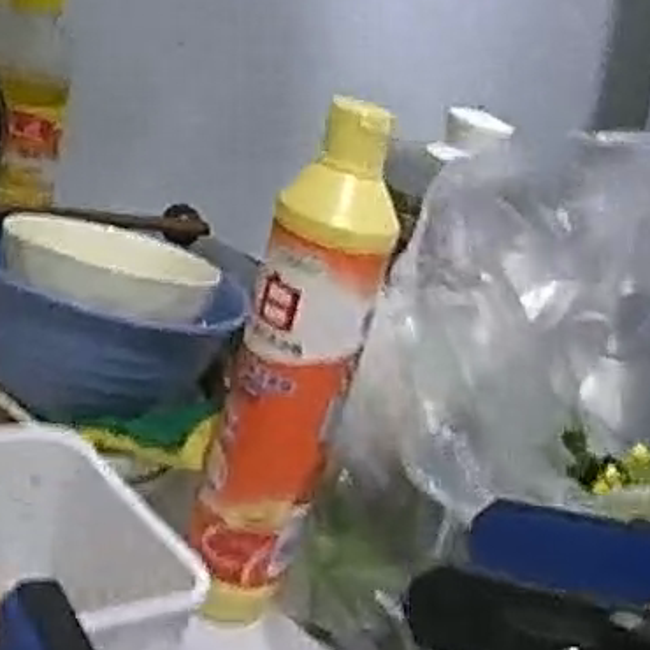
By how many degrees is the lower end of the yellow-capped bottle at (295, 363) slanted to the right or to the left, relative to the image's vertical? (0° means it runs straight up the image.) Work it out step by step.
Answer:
Ends: lower (210, 621); upper (358, 99)
Result: 16° left
